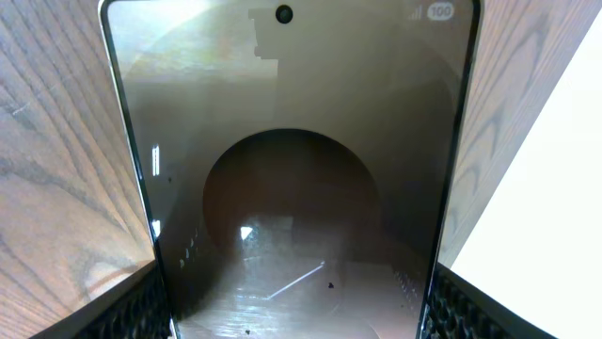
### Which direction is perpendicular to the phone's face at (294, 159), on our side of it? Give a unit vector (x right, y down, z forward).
x=-0.03, y=0.37, z=-0.93

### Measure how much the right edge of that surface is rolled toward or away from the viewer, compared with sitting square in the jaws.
1° toward

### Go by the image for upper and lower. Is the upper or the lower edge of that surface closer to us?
upper

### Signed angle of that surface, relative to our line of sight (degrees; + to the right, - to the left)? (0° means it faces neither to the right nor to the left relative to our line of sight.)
-3

